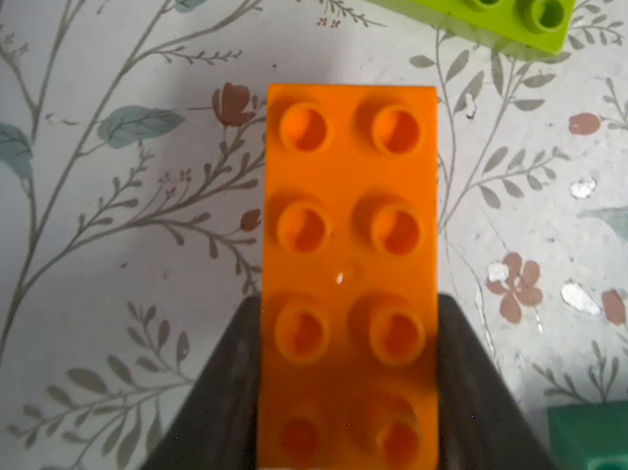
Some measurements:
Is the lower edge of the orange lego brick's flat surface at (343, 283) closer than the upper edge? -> No.
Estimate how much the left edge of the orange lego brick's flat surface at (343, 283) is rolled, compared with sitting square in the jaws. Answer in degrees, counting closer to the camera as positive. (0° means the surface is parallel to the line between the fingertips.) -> 0
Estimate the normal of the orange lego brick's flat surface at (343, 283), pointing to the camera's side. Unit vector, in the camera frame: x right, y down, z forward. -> x=-0.09, y=0.19, z=-0.98
